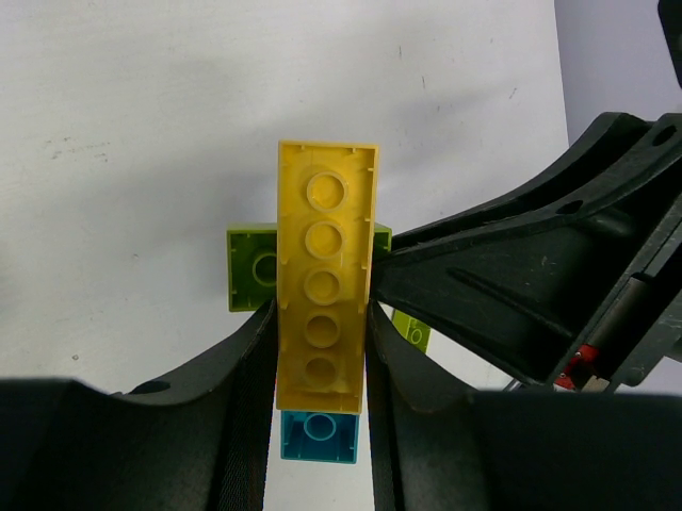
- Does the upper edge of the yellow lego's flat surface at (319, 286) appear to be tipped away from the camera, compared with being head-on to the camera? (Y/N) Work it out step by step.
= Normal (right, down, forward): (-0.01, 0.24, -0.97)
Result: N
